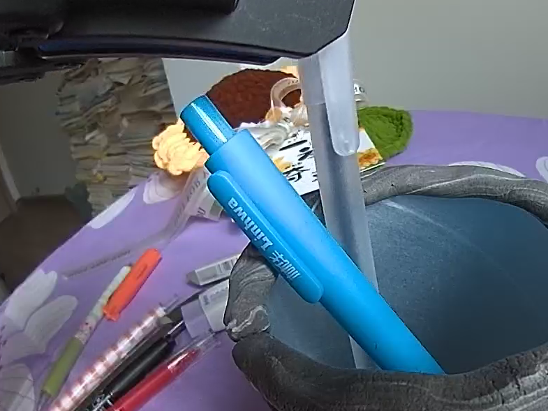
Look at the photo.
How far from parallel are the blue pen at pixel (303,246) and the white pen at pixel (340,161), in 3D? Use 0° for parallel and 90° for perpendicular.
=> 30 degrees.
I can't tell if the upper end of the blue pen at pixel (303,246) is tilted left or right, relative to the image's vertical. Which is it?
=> Left.
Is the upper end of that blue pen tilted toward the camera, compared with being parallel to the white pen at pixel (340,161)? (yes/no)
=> No.
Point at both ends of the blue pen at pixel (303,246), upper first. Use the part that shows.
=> (189,103) and (426,386)
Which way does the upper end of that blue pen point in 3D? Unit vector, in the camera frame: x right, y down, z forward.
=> x=-0.64, y=-0.77, z=-0.05
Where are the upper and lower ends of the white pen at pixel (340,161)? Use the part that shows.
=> (325,36) and (359,286)
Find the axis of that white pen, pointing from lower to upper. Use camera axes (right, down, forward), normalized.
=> x=-0.22, y=-0.92, z=-0.32
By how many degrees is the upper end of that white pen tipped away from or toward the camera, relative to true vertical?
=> Away by 6 degrees.
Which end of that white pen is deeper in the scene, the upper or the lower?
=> Lower.
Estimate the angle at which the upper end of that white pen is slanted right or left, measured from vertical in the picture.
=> Left by 8 degrees.
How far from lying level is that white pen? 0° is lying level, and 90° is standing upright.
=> 83 degrees.
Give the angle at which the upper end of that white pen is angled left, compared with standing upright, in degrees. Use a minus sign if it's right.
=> -3
